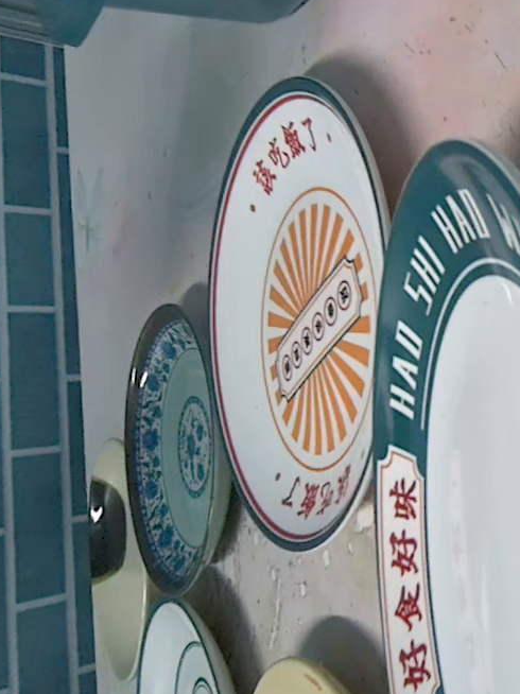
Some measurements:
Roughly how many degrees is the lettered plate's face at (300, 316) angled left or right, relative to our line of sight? left by 66°
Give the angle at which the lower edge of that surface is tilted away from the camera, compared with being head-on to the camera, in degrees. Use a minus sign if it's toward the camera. 2
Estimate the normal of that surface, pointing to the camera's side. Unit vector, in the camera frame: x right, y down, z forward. [-0.93, 0.03, -0.36]
